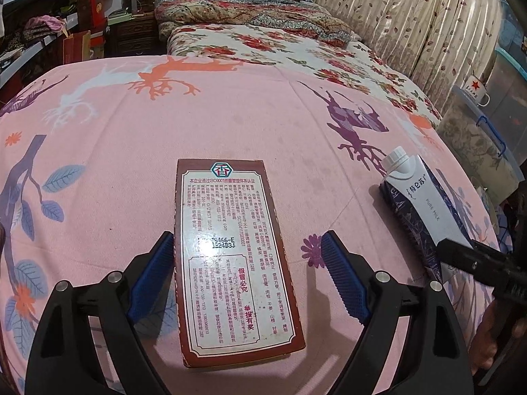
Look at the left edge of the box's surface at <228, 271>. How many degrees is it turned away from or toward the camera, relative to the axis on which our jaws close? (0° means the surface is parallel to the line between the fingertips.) 11 degrees toward.
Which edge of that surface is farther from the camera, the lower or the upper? Upper.
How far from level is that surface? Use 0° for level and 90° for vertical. 2 degrees.
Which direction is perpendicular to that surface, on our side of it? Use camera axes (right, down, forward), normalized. (0.26, -0.54, -0.80)
